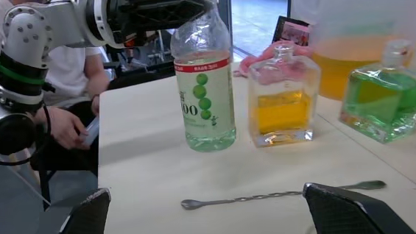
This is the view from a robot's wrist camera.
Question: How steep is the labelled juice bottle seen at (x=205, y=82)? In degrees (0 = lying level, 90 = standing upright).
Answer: 87 deg

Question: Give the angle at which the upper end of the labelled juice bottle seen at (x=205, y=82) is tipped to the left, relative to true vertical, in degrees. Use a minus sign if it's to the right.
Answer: 2

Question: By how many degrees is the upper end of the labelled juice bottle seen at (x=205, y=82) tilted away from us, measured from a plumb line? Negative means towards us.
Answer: -2

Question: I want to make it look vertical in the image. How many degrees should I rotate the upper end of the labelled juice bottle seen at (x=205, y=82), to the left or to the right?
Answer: turn it 7 deg to the right

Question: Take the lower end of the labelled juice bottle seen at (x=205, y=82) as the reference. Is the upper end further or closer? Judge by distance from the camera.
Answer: closer

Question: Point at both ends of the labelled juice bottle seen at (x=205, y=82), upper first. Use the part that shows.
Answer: (x=196, y=5) and (x=213, y=151)

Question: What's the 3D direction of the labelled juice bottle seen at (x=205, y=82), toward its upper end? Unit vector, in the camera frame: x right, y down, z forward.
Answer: [-0.11, -0.87, -0.49]

